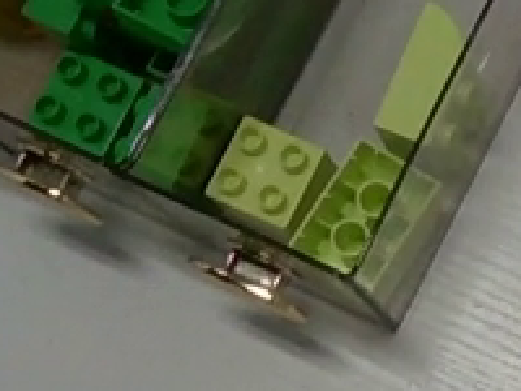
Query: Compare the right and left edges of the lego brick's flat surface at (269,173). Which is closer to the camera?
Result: The right edge.
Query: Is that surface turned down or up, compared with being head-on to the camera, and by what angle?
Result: 23 degrees up.
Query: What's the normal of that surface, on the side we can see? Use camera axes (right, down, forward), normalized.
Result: [-0.28, -0.36, -0.89]
